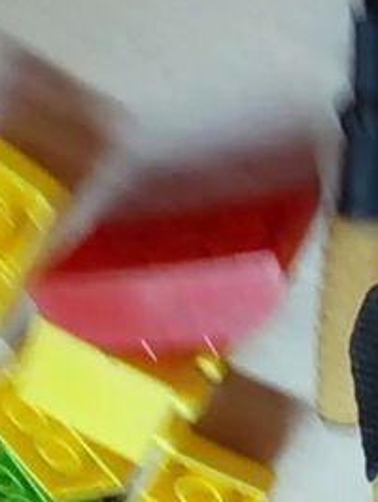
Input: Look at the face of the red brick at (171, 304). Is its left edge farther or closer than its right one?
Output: Farther.
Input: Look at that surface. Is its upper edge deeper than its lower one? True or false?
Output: False.
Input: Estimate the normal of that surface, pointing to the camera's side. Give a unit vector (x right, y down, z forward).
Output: [-0.38, 0.50, -0.78]
